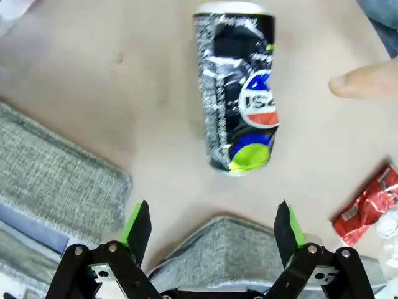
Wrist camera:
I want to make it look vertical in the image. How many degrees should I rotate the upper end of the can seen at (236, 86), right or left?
turn it 3 degrees right
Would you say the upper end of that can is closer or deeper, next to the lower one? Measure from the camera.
closer
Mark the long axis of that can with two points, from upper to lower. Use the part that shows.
(230, 0) and (239, 173)
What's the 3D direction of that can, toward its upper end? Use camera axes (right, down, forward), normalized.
[-0.12, -0.84, -0.54]
